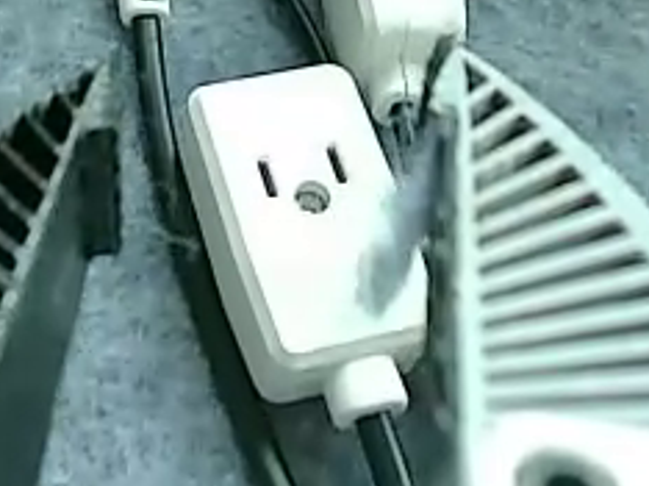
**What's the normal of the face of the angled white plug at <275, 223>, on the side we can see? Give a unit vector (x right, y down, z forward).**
x=0.17, y=-0.52, z=-0.84

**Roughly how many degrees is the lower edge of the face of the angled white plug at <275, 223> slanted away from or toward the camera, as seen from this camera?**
32° toward

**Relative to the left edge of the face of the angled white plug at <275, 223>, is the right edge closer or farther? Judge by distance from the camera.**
farther

